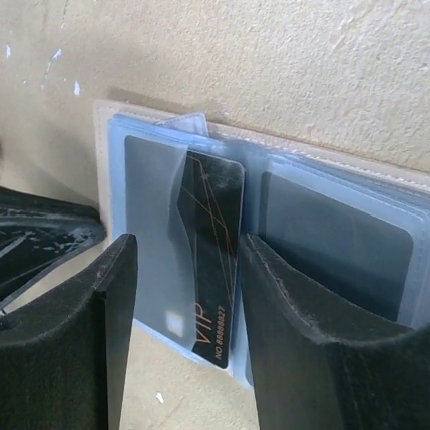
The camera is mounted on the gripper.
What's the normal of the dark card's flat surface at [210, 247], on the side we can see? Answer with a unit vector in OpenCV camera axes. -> x=-0.62, y=0.28, z=-0.73
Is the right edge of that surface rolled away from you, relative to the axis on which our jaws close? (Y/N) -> N
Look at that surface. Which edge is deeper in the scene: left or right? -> Left
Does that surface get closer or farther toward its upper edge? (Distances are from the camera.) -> Closer
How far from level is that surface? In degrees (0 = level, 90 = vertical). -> 2°
